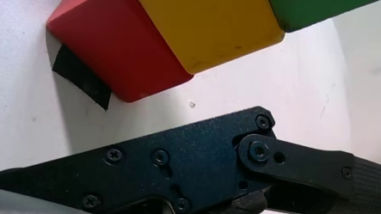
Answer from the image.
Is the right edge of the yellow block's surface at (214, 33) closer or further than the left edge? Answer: Closer.
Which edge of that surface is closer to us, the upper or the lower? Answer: The upper edge.
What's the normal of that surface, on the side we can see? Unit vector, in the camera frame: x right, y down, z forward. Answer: (-0.28, 0.61, -0.74)
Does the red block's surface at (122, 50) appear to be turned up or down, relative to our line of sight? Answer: Down.
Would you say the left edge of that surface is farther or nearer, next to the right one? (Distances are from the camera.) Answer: Farther.
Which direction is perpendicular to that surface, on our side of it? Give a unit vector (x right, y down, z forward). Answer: (-0.25, 0.63, -0.73)
